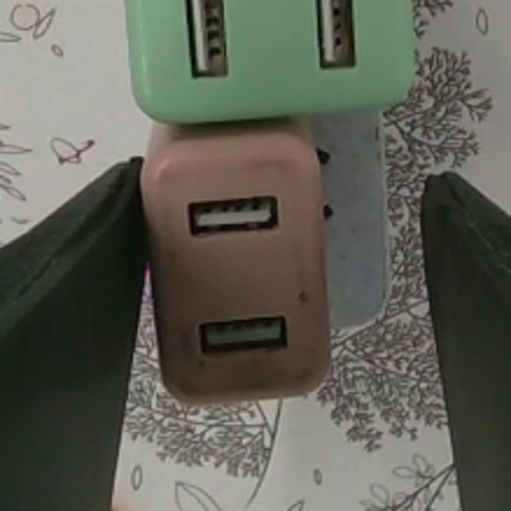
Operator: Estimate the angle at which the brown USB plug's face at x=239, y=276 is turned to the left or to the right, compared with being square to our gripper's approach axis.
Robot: 6 deg to the right
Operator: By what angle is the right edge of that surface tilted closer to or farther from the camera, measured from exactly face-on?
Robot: 1 deg farther from the camera
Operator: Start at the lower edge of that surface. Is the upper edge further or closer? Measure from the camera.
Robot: closer
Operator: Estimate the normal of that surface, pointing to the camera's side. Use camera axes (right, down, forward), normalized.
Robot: [0.04, 0.35, -0.93]
